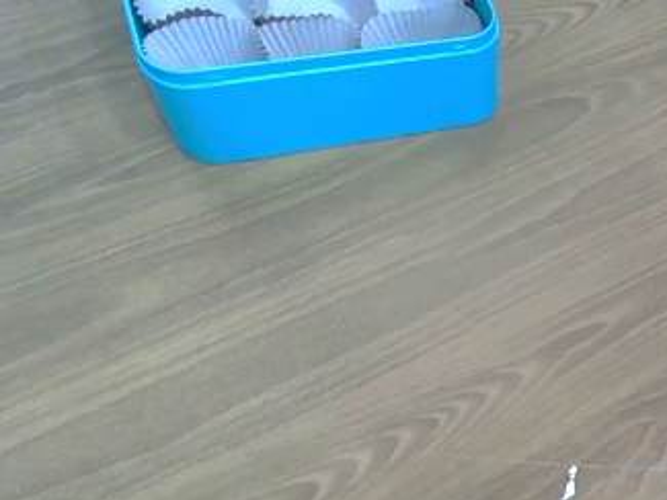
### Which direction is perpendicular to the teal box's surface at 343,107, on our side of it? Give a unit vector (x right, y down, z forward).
[0.21, 0.78, -0.59]

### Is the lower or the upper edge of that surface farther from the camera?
Lower

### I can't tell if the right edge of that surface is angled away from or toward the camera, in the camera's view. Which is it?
Away

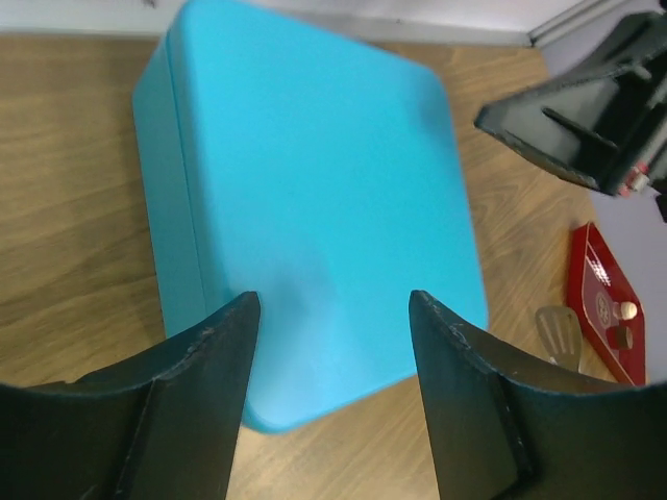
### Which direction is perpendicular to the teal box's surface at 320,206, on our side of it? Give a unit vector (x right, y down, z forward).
[0.62, -0.18, -0.76]

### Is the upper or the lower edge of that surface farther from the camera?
Upper

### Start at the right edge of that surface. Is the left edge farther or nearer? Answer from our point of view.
Nearer

